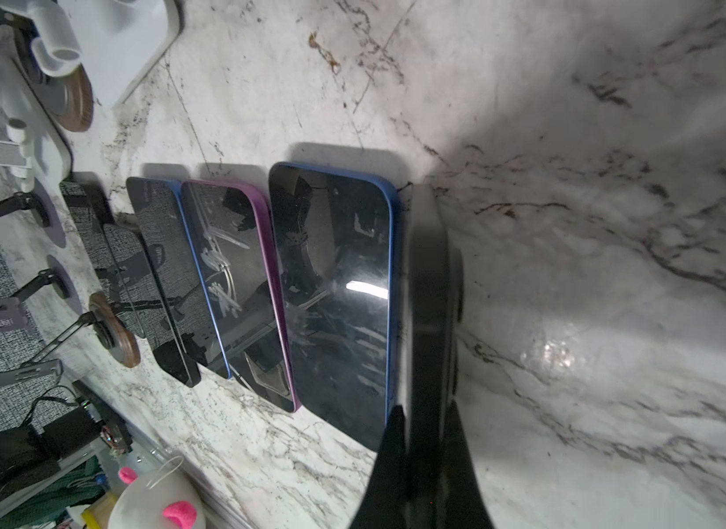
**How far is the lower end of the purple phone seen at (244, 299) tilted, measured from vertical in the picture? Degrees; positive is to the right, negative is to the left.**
14

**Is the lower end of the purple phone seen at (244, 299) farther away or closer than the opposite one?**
farther away

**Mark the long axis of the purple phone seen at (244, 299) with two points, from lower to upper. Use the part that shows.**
(274, 420) and (215, 178)

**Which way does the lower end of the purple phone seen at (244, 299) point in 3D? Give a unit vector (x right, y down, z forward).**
[0.08, 0.91, 0.40]

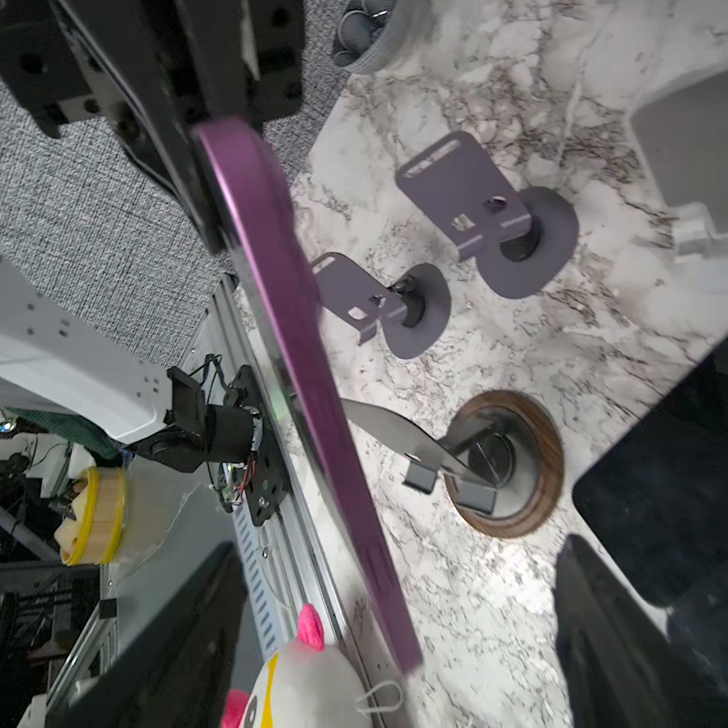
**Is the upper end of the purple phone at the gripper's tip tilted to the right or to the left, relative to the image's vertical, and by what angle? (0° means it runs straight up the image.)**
to the left by 18°

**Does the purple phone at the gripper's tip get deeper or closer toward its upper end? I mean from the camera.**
closer

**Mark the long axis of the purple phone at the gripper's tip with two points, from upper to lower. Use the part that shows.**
(229, 116) and (407, 672)

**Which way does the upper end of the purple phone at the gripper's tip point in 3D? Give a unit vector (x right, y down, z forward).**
[-0.24, -0.85, -0.47]

